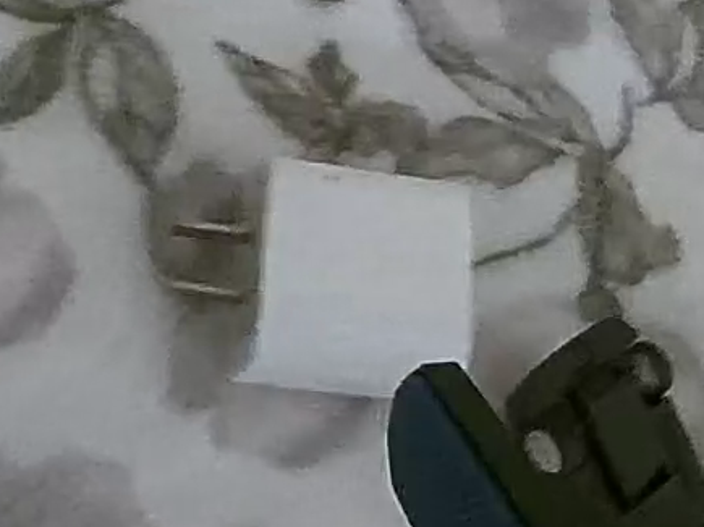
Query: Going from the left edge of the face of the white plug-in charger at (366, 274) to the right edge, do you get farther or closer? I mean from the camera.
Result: farther
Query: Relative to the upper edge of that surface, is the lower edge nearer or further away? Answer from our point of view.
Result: nearer
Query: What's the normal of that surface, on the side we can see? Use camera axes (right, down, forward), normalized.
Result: x=0.34, y=-0.29, z=-0.90
